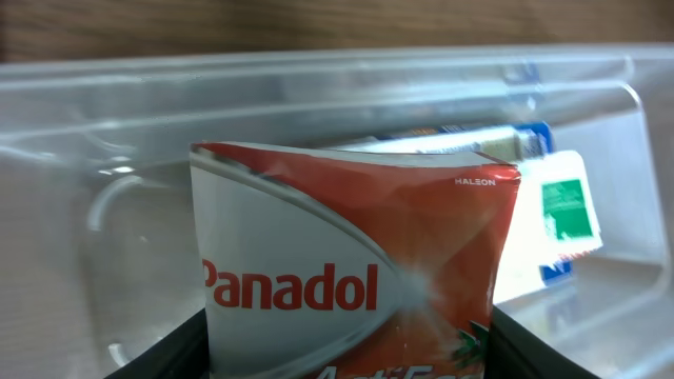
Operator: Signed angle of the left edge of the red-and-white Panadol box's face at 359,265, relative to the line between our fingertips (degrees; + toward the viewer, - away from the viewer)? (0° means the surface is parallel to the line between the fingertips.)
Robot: 7
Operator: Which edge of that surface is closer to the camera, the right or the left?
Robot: left
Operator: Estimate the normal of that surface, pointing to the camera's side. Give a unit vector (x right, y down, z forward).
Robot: (0.11, 0.03, -0.99)
